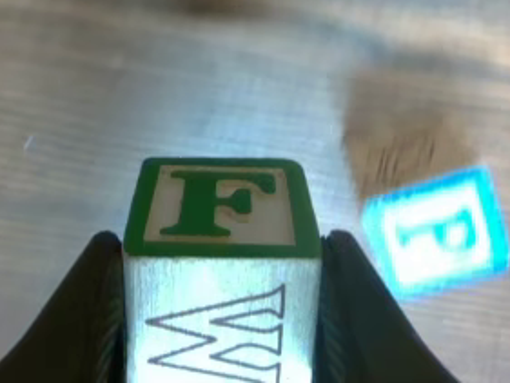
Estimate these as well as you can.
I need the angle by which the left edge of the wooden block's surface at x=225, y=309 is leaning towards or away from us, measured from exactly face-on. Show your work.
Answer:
Normal (right, down, forward): [0.05, 0.41, -0.91]
Result: 0 degrees.
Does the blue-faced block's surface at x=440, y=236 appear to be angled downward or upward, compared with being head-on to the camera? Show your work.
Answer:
Normal (right, down, forward): [-0.02, 0.58, -0.82]
Result: Downward.
